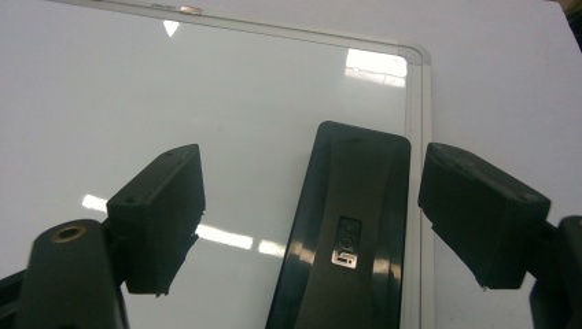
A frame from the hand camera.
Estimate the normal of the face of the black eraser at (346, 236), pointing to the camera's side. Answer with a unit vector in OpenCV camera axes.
(0.03, -0.51, -0.86)

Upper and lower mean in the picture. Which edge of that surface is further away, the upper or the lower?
Upper.

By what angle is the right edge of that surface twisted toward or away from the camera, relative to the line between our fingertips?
Away by 1°.

